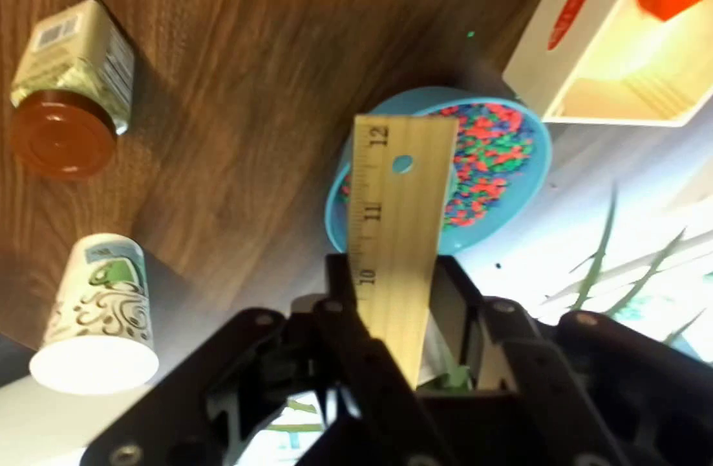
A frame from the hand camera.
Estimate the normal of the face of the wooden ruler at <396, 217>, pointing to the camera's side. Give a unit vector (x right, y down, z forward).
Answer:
x=0.09, y=0.39, z=-0.92
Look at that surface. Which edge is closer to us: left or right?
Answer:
Left
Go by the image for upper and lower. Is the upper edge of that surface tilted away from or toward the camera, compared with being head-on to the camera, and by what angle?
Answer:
21° toward
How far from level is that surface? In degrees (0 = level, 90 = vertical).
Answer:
30°
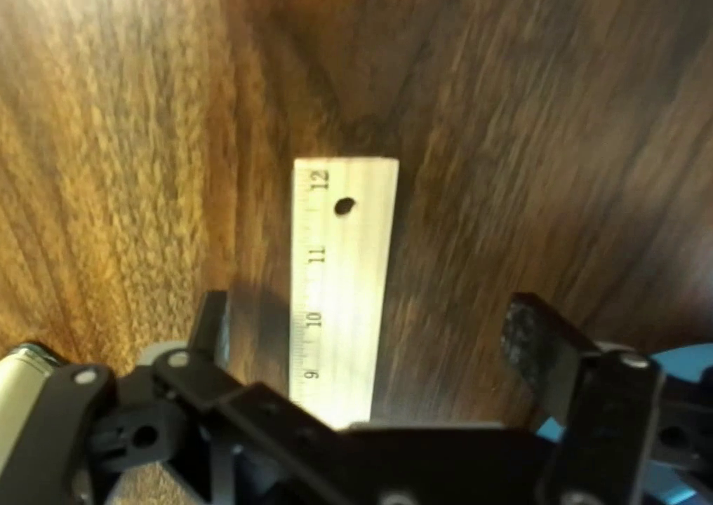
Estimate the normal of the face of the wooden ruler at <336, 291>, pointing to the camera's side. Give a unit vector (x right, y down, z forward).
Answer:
x=0.17, y=0.49, z=-0.86
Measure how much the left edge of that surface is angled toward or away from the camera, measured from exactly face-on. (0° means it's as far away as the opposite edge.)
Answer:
9° toward
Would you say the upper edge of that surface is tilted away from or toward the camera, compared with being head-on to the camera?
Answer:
Toward
